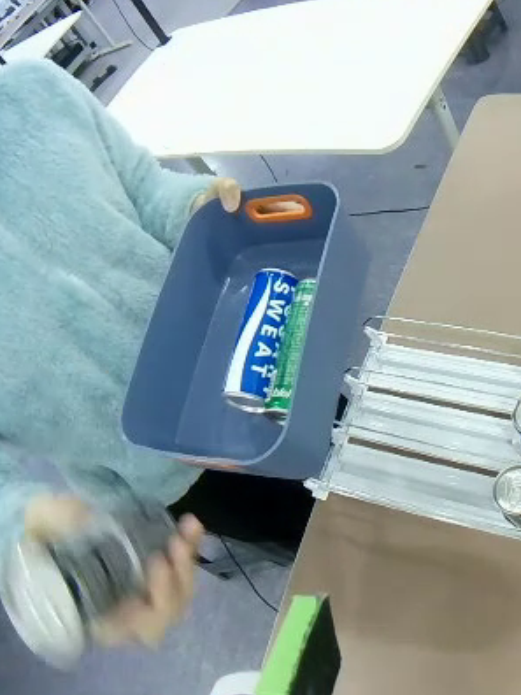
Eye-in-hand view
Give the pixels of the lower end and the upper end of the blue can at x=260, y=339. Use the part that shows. x=241, y=408 and x=280, y=269
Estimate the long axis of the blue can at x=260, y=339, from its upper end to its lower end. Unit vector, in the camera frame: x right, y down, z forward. x=-0.26, y=0.94, z=-0.21
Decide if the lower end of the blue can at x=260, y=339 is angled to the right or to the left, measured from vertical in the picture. left
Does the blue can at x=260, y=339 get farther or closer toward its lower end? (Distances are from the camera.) closer
